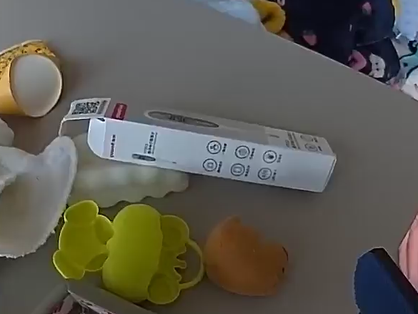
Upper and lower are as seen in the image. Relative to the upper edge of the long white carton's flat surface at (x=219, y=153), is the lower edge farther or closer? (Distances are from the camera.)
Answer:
farther
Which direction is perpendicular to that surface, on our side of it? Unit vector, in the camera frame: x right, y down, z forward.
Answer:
x=0.04, y=0.44, z=-0.90
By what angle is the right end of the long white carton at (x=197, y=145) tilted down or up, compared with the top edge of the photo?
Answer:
11 degrees down
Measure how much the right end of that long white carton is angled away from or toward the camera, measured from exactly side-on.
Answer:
6 degrees away
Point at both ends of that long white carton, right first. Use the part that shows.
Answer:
(x=333, y=170) and (x=61, y=119)
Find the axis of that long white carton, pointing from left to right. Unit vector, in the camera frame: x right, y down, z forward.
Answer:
x=0.98, y=0.18, z=0.12
